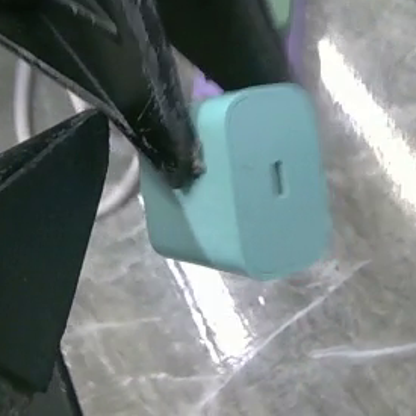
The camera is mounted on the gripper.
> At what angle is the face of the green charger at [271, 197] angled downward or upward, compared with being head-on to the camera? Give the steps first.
Normal (right, down, forward): [0.49, 0.11, -0.86]
Result: 6 degrees down.
